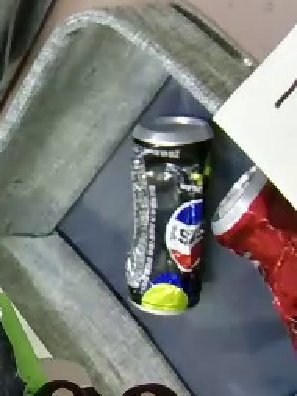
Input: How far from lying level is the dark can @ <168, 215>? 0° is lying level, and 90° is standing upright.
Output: 2 degrees.
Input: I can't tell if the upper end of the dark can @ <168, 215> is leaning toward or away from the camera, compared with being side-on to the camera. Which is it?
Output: Toward.
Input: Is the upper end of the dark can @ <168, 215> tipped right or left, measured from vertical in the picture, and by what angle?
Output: 2 degrees right.
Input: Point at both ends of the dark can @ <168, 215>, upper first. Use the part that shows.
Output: <169, 116> and <161, 314>
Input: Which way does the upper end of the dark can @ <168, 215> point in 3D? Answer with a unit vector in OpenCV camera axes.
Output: [0.02, -0.96, -0.27]
